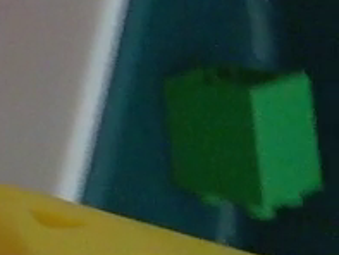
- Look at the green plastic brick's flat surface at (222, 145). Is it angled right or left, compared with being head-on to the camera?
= Left
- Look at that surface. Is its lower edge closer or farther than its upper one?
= Farther
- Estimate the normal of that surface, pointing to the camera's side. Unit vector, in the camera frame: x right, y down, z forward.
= x=-0.57, y=0.22, z=-0.79
